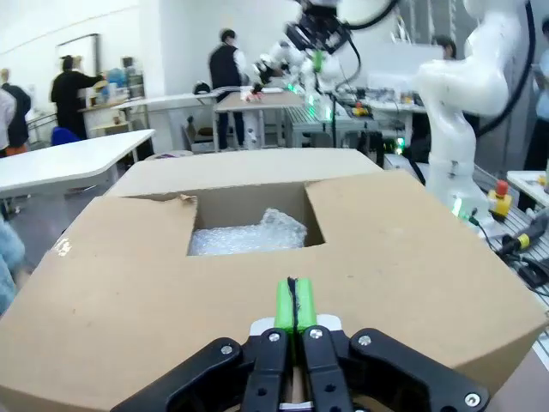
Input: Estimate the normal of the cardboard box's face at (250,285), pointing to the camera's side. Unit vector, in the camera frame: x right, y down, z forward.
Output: [-0.04, -0.90, -0.43]
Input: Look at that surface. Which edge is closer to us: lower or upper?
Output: Lower
